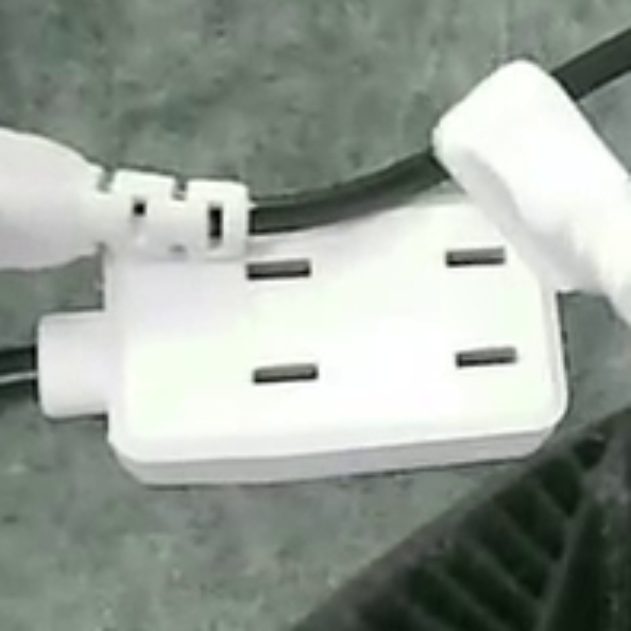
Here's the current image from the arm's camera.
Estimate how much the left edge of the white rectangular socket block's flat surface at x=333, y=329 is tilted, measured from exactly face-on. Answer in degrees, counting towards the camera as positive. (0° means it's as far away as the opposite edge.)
1
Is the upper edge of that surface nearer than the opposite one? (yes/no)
No.
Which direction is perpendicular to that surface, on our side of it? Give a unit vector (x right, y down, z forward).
(0.00, -0.24, -0.97)
